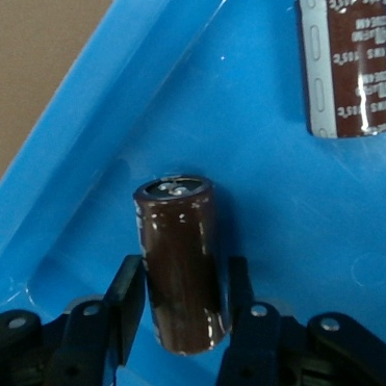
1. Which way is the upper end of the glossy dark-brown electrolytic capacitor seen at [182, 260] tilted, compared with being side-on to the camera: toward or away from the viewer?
toward the viewer
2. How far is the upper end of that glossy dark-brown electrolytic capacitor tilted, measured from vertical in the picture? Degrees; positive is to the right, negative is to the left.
-6
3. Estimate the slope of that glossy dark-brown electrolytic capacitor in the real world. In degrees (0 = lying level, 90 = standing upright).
1°
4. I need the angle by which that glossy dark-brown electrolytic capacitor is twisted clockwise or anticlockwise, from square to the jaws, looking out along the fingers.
3° anticlockwise
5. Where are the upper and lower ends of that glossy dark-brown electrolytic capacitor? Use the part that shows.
[174, 176] and [192, 353]
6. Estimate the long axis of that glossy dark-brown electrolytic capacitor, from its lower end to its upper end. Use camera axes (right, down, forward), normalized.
x=-0.09, y=-0.95, z=-0.31
